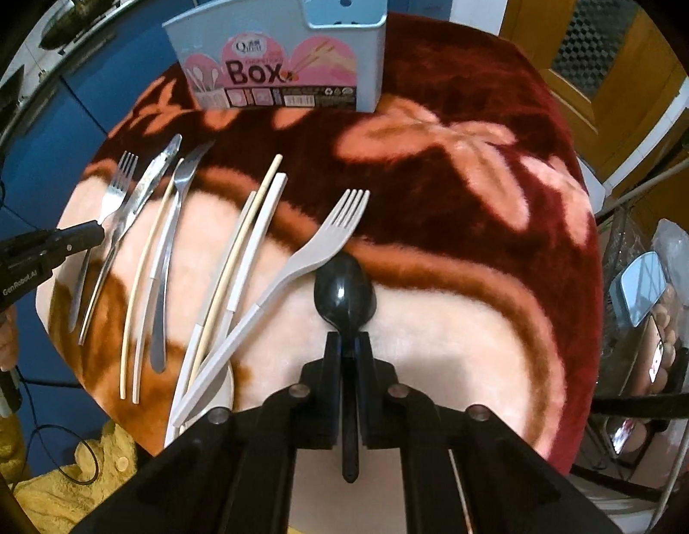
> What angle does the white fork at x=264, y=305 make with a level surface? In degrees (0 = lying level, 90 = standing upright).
1 degree
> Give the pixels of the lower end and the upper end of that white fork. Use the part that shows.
x=168, y=421 and x=370, y=192
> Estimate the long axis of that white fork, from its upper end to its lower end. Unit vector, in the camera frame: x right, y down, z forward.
(-0.65, 0.73, -0.22)
